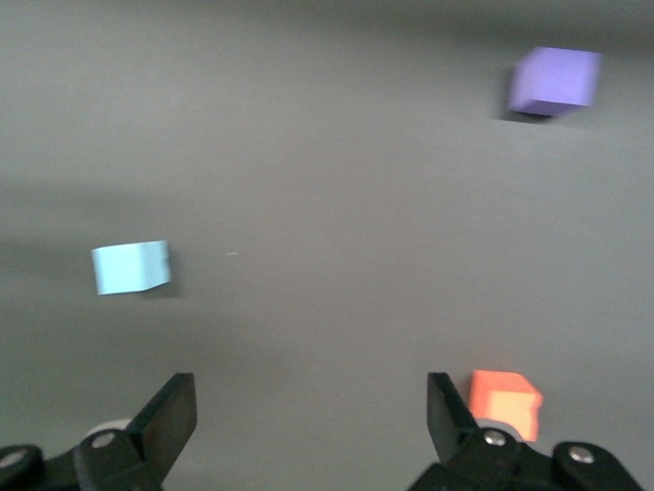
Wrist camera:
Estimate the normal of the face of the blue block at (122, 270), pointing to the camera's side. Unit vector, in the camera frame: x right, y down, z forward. [-0.04, 0.11, -0.99]
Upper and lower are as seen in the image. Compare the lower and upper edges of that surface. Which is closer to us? Upper
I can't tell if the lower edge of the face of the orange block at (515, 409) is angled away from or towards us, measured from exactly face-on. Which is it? Away
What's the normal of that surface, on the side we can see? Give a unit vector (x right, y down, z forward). [-0.01, 0.08, -1.00]
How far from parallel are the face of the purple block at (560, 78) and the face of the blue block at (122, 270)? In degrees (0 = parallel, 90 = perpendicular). 1 degree
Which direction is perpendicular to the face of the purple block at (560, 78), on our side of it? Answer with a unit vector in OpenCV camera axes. [-0.05, 0.08, -1.00]
